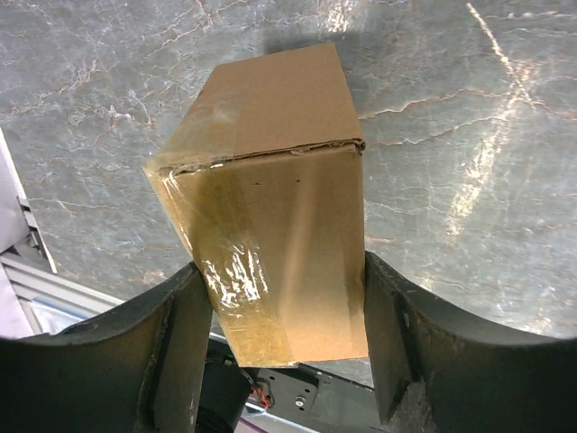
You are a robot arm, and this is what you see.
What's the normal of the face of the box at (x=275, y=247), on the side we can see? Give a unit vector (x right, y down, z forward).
(-0.01, 0.59, -0.80)

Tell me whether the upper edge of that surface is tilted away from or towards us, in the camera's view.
Towards us.

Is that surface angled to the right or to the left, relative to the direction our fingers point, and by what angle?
0 deg.

